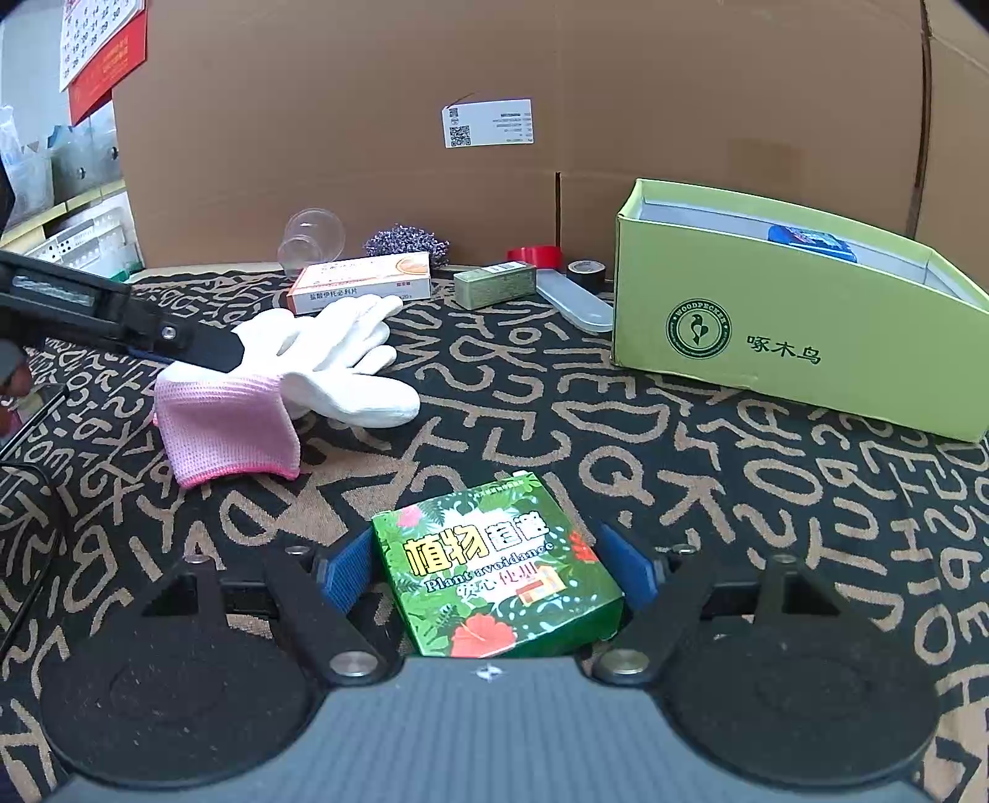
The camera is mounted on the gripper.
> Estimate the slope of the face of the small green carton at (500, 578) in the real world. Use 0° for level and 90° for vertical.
2°.
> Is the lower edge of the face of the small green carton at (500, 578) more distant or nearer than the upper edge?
Nearer.
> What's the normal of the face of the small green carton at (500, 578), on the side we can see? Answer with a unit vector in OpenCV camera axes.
[-0.02, -0.79, -0.61]
